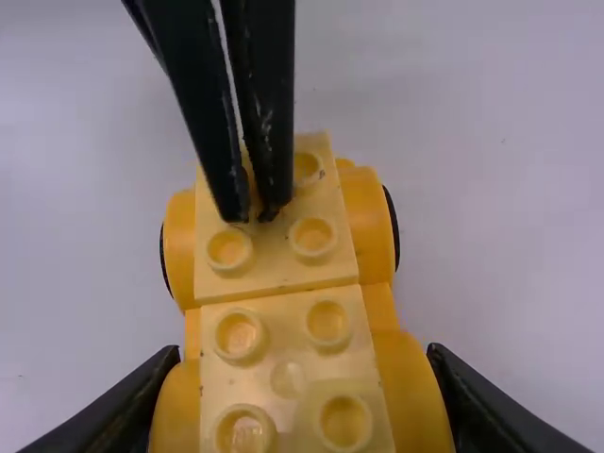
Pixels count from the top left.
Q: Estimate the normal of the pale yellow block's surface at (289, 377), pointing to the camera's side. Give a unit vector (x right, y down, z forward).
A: x=-0.07, y=-0.46, z=-0.89
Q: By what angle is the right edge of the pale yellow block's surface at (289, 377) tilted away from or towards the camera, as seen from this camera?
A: 6° towards.
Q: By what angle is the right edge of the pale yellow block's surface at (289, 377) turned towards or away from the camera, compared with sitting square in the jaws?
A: 3° towards.
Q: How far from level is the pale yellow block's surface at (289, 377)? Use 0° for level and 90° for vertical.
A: 2°.
